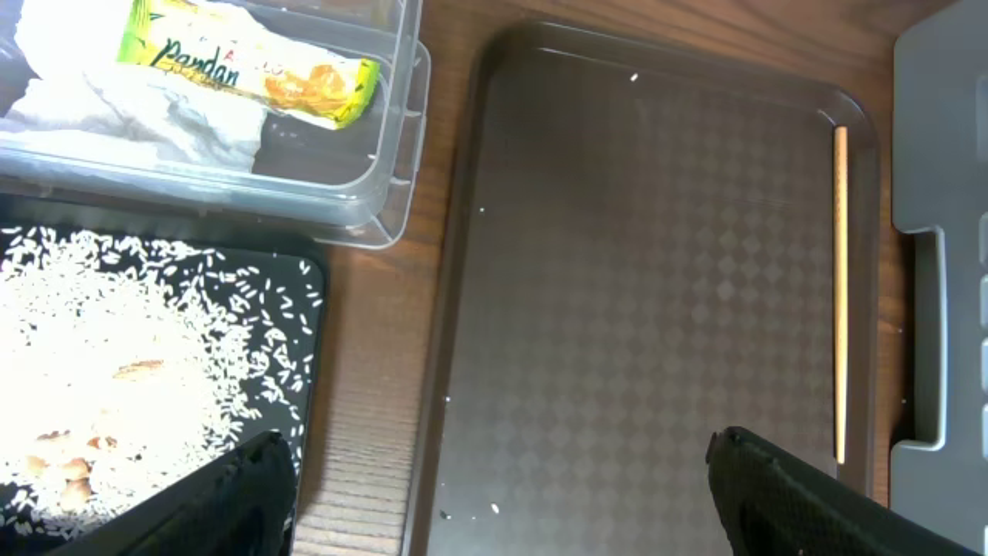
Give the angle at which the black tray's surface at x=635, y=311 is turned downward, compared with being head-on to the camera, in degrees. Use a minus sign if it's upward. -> -3
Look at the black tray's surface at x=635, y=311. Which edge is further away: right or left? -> Right.
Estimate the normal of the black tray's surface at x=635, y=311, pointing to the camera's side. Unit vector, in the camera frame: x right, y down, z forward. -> (0.15, -0.12, -0.98)
